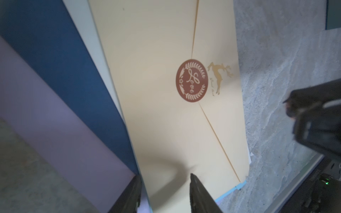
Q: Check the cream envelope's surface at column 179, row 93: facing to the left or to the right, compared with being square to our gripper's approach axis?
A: right
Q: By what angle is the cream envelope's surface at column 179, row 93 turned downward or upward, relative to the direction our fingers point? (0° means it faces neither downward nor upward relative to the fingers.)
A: up by 19 deg
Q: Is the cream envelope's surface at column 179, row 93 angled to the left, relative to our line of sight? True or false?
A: false
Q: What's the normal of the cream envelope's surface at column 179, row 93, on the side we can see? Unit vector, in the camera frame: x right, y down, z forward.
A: (0.43, 0.10, -0.90)
